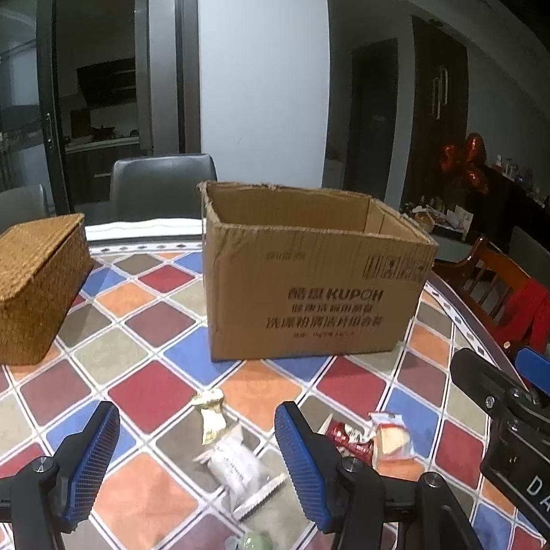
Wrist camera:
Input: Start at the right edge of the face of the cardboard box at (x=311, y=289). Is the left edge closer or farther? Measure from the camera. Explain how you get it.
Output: Normal (right, down, forward): x=0.23, y=0.53, z=-0.82
Result: Closer
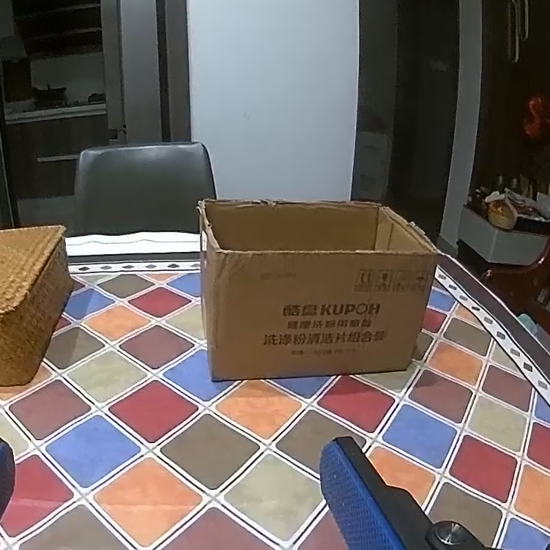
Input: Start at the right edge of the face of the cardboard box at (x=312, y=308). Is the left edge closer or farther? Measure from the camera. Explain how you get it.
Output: Normal (right, down, forward): x=0.20, y=0.47, z=-0.86
Result: Closer
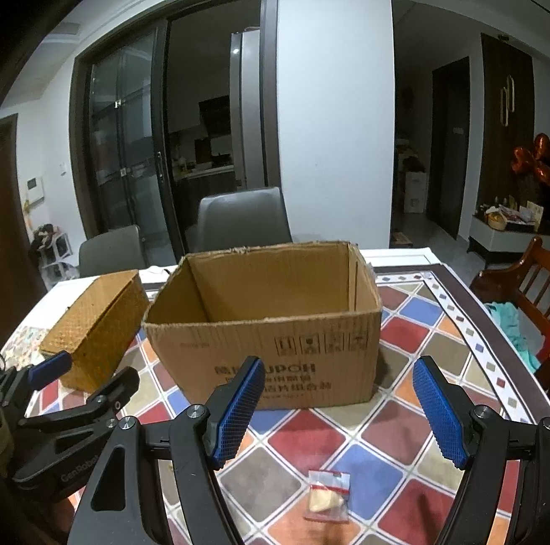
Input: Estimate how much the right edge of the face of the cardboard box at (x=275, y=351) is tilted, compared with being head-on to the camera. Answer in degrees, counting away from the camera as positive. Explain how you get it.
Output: Normal (right, down, forward): x=-0.09, y=0.51, z=-0.85
Result: -5
